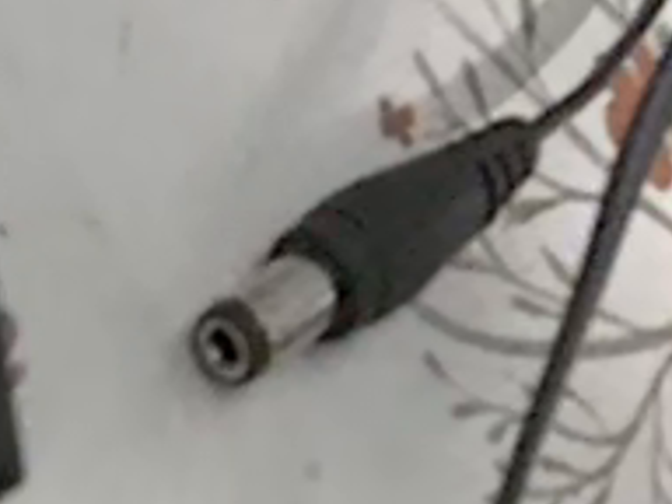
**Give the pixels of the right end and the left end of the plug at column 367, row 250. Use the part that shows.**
column 542, row 132 and column 196, row 366

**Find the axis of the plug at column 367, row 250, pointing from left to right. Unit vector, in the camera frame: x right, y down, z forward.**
(0.65, -0.41, 0.64)

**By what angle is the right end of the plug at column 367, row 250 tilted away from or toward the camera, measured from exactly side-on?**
41° away

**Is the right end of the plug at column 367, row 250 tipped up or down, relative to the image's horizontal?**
Up

